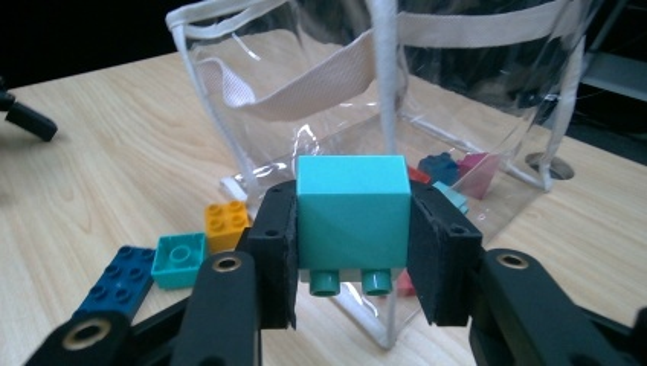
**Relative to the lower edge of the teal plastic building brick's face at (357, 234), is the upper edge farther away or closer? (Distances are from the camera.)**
Closer.

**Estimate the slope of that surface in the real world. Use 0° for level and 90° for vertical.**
59 degrees.

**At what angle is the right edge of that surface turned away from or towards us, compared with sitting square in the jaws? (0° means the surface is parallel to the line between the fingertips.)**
0 degrees.

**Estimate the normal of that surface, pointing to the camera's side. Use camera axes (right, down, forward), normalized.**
[0.01, 0.18, -0.98]

